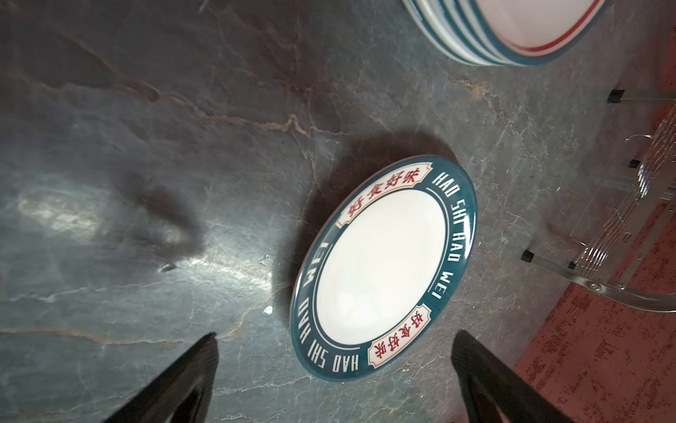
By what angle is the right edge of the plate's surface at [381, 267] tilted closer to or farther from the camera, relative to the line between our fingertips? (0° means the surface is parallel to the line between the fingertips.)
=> Farther from the camera by 30°
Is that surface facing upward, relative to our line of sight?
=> No
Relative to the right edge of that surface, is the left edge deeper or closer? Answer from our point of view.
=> Closer
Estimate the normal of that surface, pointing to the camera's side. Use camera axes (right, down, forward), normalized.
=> [0.50, 0.37, -0.78]
